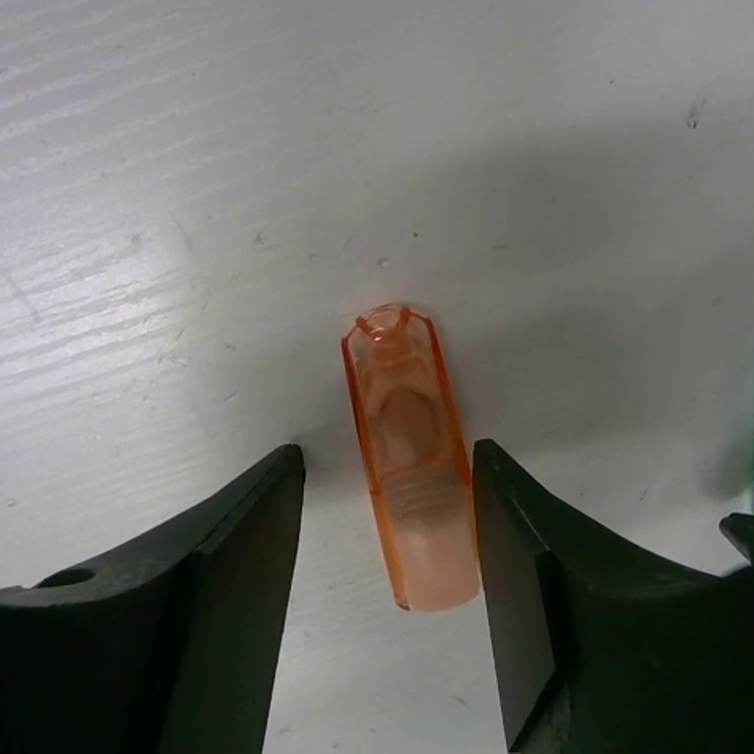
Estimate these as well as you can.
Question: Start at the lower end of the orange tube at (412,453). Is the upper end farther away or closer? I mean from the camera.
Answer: closer

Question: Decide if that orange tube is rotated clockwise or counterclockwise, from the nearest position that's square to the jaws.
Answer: counterclockwise

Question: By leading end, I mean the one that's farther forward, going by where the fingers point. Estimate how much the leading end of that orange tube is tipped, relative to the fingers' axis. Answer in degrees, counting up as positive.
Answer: 62

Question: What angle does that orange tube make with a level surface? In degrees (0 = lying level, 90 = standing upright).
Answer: 7°

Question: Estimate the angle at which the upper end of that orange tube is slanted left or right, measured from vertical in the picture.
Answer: left by 12°

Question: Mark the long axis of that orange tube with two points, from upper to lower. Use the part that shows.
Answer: (382,306) and (444,608)

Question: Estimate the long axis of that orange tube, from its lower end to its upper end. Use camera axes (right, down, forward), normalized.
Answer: [-0.20, -0.91, -0.35]

